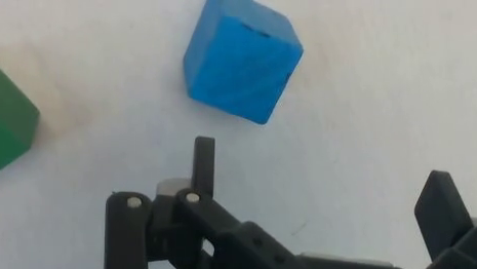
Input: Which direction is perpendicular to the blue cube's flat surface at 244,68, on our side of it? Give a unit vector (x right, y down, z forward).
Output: x=0.16, y=0.49, z=-0.86
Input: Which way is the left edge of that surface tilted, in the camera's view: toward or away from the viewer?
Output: toward
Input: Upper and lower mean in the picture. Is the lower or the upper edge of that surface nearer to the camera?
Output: upper
